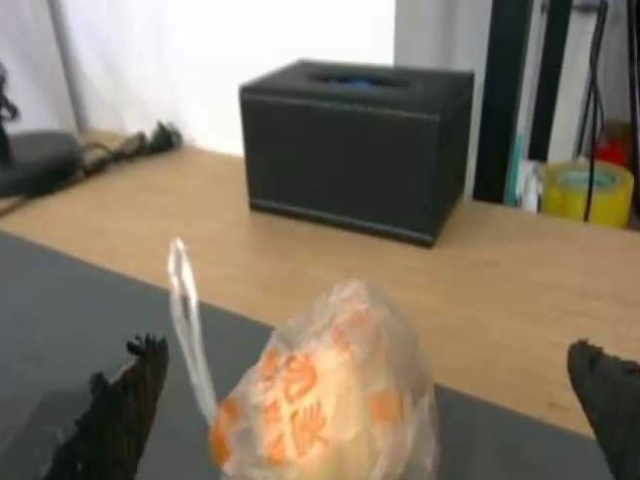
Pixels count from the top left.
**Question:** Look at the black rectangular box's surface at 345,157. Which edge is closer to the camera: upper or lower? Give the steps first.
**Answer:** Normal (right, down, forward): x=-0.44, y=0.36, z=-0.82
Result: Upper.

